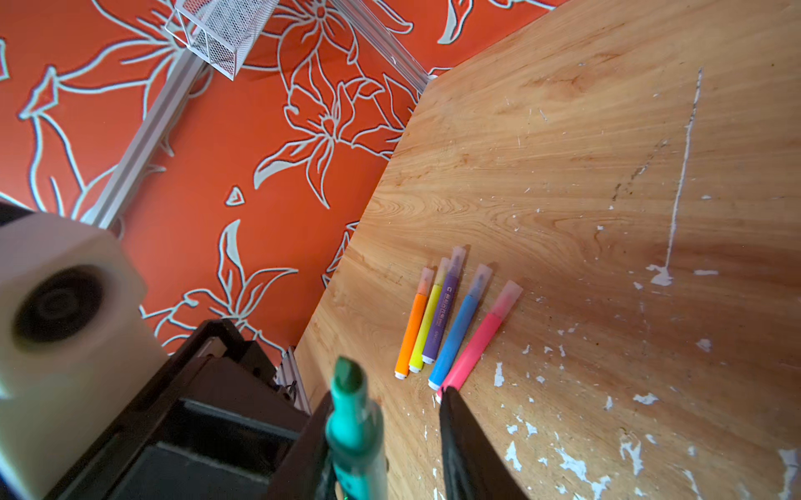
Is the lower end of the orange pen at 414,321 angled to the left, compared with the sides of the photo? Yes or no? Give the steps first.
Ends: lower 398,378; upper 429,268
Result: yes
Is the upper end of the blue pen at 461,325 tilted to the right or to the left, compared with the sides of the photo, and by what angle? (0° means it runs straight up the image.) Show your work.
Ends: upper 487,266; lower 432,388
Result: right by 24°
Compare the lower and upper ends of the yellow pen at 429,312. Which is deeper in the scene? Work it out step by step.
Ends: lower 411,371; upper 446,257
Axis, upper to lower (right, down, forward): x=-0.34, y=0.89, z=-0.29
Result: upper
